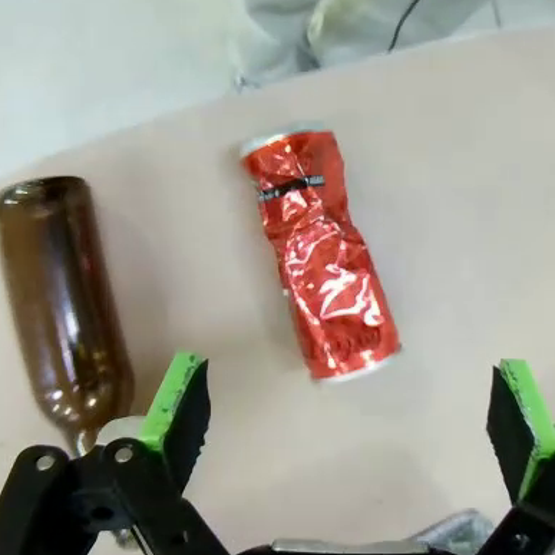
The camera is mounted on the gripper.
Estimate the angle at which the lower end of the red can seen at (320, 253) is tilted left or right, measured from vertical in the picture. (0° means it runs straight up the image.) Right by 17 deg.
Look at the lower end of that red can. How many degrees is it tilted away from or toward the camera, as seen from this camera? Away by 2 deg.
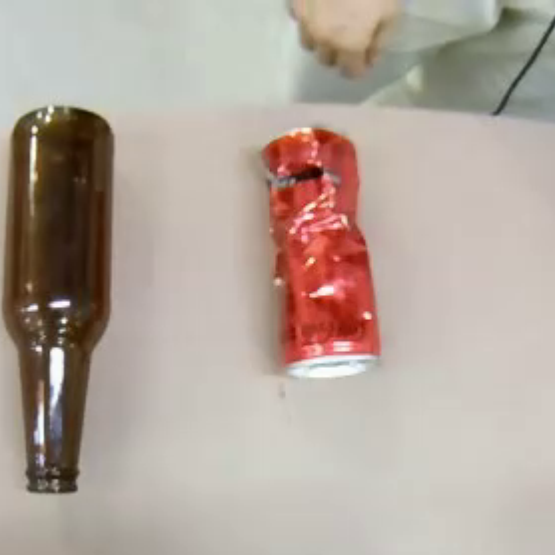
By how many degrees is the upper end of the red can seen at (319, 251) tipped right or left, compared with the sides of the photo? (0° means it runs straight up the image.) Left by 6 deg.
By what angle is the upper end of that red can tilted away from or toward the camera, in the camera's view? Away by 26 deg.
